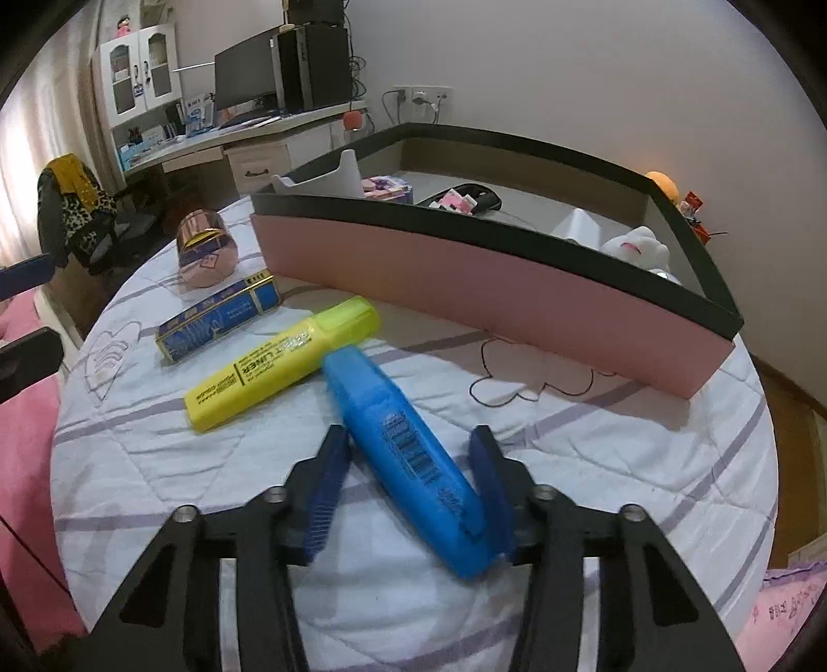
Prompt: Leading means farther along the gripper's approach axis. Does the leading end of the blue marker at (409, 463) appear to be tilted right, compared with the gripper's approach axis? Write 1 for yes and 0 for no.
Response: 0

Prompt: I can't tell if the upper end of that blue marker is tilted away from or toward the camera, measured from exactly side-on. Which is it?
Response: away

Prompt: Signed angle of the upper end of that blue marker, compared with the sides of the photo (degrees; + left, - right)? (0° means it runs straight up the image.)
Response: 34

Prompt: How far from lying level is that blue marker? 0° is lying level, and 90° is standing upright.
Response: 6 degrees

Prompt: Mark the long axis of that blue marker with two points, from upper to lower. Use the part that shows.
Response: (336, 349) and (486, 572)

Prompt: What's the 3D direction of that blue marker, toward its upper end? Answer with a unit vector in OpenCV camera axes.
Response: [-0.54, -0.67, 0.51]

